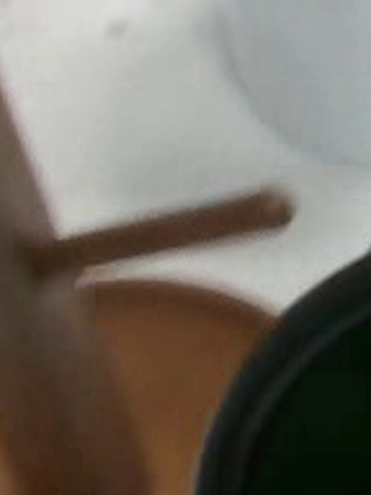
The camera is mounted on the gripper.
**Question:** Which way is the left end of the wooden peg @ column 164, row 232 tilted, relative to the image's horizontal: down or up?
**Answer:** down

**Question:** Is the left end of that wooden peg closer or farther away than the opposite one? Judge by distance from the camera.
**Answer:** farther away

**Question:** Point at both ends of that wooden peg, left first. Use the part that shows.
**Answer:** column 29, row 263 and column 292, row 203

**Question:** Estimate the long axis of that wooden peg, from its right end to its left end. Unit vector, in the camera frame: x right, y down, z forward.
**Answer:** (-0.72, 0.16, 0.68)

